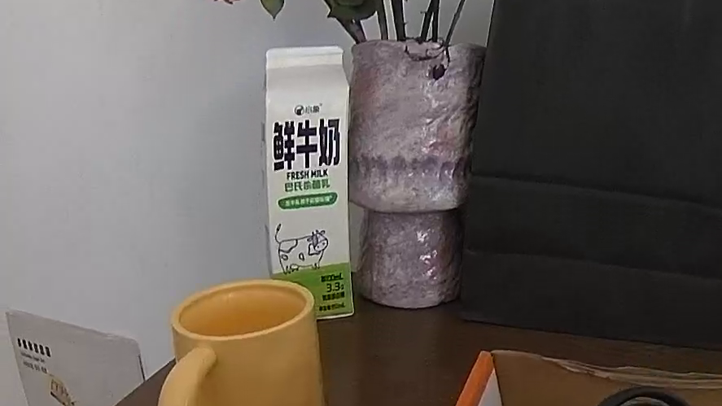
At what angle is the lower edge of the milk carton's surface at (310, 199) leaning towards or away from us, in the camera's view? 10° away
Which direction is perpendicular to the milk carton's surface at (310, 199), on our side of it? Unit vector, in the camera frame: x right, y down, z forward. (0.21, 0.18, -0.96)
